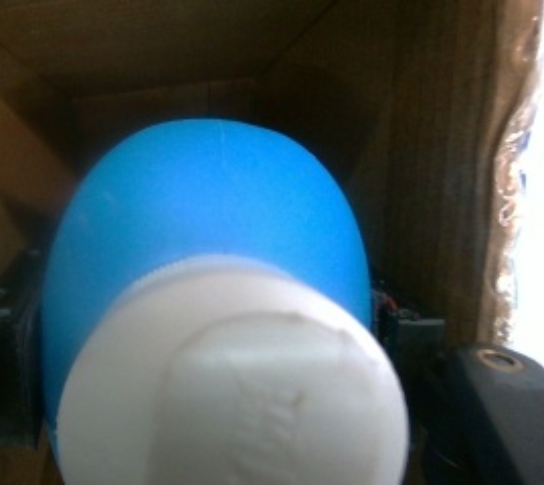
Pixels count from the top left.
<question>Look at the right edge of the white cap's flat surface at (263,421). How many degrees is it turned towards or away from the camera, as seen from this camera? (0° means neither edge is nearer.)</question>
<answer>15° away.</answer>
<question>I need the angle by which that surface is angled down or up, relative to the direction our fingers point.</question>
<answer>15° up.</answer>
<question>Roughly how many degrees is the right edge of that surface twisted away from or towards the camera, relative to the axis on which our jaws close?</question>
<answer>1° towards.</answer>
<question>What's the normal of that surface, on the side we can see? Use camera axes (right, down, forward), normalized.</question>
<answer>(0.27, 0.04, -0.96)</answer>
